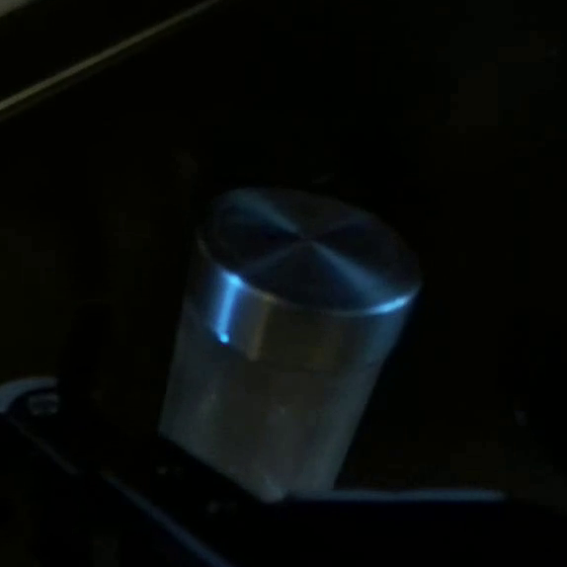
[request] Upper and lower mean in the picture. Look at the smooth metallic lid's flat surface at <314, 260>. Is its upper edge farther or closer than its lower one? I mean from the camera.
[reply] farther
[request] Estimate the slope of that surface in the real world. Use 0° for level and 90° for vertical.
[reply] 85°
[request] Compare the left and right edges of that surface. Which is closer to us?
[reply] the left edge
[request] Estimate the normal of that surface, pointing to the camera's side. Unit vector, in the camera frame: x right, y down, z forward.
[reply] x=0.23, y=-0.76, z=-0.60
